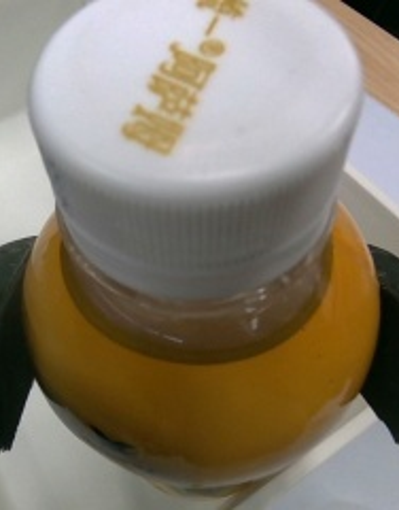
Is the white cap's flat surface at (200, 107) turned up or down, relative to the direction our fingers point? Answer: up
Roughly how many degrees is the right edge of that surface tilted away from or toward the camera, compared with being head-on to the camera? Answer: 1 degree away from the camera
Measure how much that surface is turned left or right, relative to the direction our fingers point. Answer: 5 degrees left
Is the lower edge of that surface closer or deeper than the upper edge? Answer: closer
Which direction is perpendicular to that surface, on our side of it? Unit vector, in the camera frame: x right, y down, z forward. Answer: [0.02, -0.41, -0.91]
